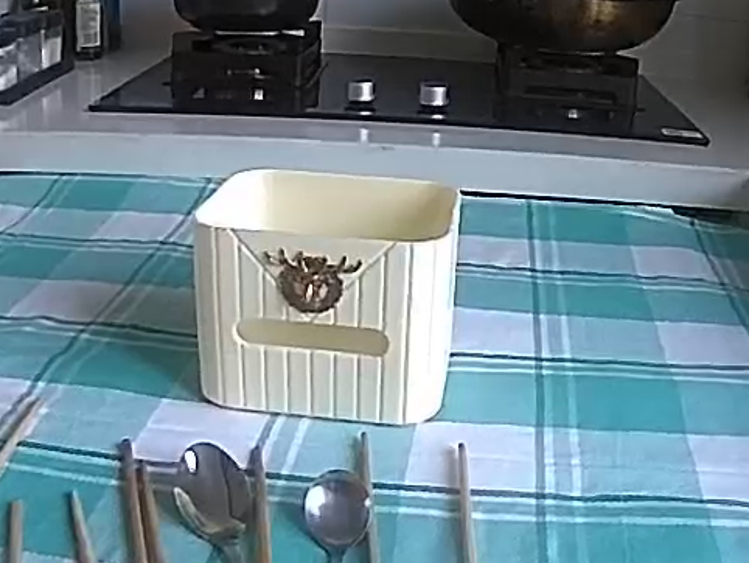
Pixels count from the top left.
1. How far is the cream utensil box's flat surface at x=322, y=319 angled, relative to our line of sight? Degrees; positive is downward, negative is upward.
26
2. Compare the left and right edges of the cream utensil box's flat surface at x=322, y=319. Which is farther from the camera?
Left.
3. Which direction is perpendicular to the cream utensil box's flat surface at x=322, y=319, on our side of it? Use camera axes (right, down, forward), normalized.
x=-0.15, y=0.40, z=-0.91
